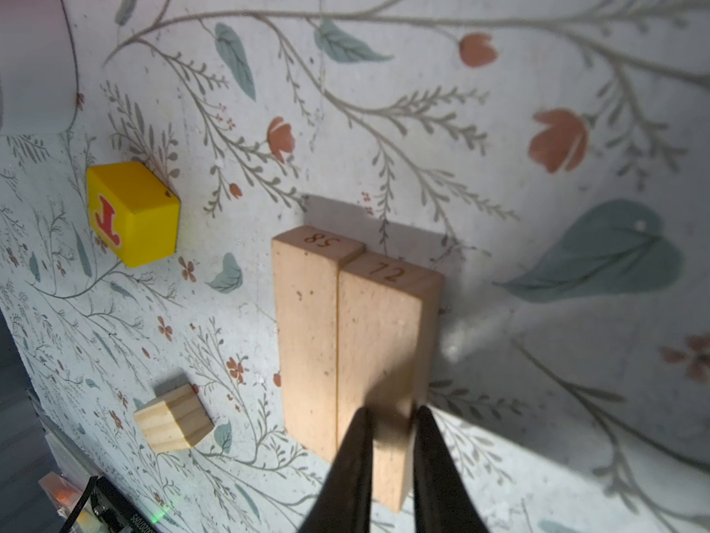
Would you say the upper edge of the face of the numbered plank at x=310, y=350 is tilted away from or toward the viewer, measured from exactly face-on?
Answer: Toward the viewer
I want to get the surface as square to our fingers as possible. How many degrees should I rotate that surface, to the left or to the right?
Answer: Turn it 29° to the right
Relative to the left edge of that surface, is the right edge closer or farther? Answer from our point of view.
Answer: Closer
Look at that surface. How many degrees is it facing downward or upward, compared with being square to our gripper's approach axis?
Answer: 8° upward
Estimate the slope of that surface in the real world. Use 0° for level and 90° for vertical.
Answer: 1°
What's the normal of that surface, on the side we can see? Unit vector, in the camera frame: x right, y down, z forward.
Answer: (-0.57, 0.35, -0.74)
